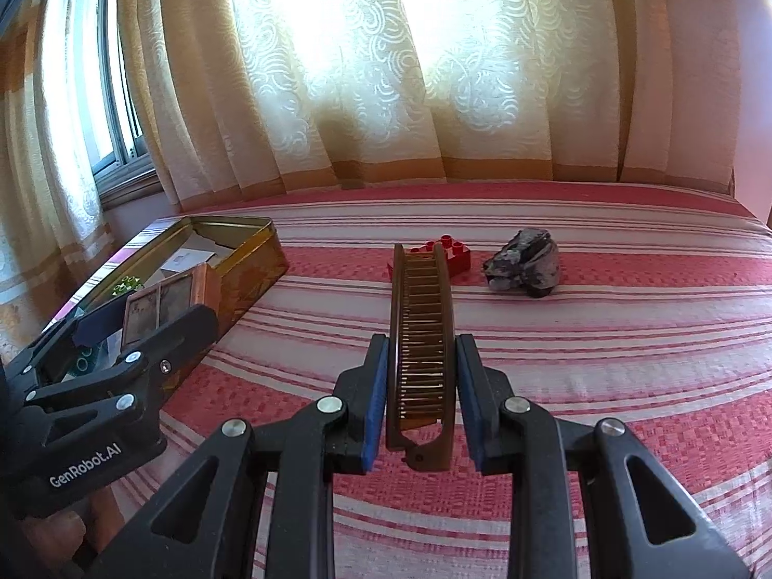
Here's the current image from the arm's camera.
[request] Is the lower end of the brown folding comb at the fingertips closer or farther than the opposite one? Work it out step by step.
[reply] Ends: lower (421, 471); upper (422, 244)
Axis, upper to lower (right, down, forward): [-0.07, 0.82, -0.57]
Result: closer
